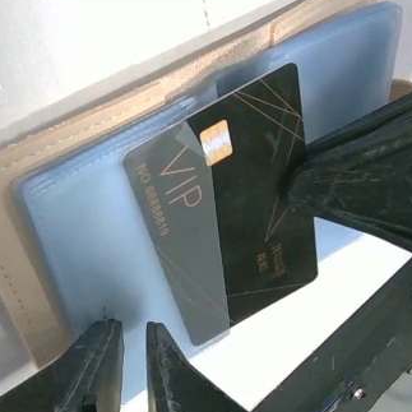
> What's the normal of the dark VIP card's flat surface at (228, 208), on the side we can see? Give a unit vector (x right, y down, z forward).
[0.49, 0.44, -0.75]
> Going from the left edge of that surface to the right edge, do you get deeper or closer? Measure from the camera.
deeper
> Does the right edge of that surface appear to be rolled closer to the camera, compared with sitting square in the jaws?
no
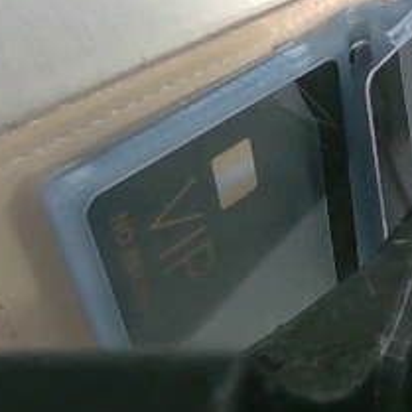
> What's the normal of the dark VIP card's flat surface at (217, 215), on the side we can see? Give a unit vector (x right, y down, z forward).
[0.58, 0.39, -0.71]
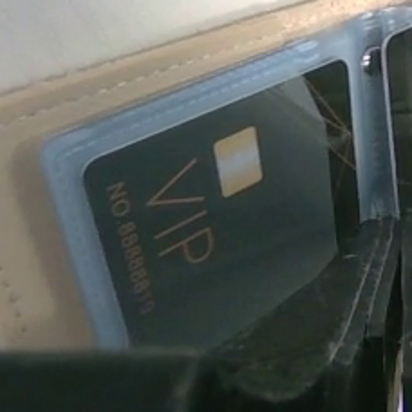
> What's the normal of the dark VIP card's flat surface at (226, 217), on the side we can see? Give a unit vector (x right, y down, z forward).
[0.53, 0.34, -0.78]
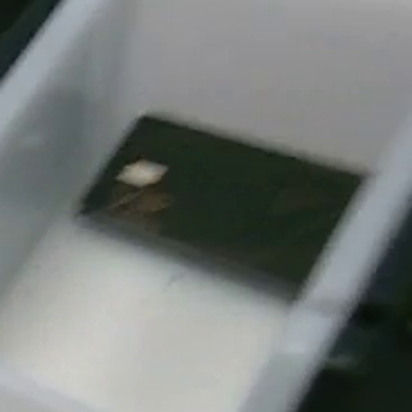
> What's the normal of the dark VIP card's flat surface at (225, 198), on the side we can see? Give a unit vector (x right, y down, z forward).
[0.09, -0.63, -0.77]
